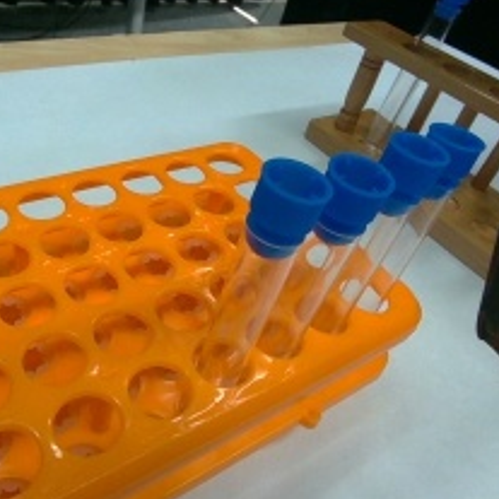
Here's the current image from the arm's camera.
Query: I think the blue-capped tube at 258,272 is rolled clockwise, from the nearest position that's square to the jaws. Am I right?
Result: yep
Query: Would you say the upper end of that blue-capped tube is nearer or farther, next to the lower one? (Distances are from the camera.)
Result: nearer
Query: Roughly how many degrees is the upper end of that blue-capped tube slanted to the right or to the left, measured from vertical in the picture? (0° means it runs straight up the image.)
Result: 22 deg right
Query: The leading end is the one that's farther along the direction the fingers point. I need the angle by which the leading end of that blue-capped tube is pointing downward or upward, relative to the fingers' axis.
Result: 66 deg down
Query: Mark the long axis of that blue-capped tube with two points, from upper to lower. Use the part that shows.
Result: 301,163 and 213,383
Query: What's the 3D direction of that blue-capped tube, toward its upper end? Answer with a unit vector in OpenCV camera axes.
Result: (0.26, -0.69, -0.68)
